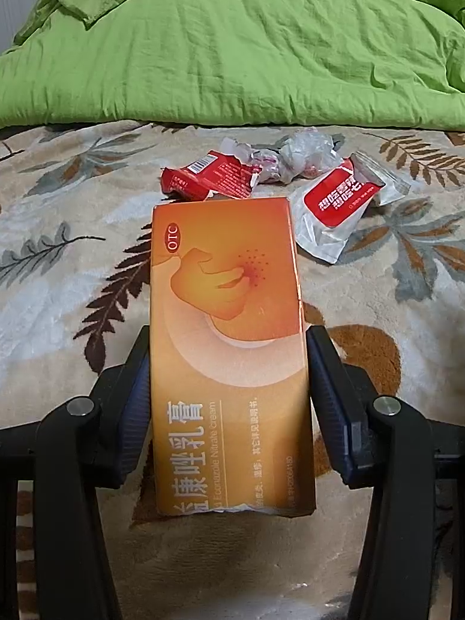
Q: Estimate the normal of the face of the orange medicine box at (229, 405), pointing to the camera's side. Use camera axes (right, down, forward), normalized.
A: [0.01, -0.26, -0.97]
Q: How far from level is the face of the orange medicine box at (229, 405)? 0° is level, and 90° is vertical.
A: 27 deg.
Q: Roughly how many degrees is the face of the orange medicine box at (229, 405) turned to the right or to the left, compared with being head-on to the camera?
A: 0 deg.
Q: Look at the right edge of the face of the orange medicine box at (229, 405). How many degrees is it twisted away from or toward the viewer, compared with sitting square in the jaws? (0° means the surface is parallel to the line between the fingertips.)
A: 0 deg.
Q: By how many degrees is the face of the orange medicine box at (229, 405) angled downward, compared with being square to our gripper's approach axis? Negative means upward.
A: -41
